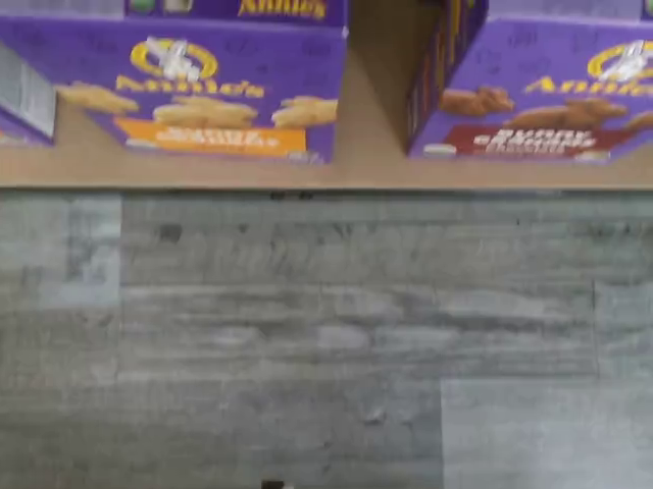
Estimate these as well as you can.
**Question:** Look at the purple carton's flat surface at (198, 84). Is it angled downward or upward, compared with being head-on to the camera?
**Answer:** down

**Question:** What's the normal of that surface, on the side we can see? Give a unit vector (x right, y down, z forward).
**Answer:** x=-0.03, y=0.99, z=-0.12

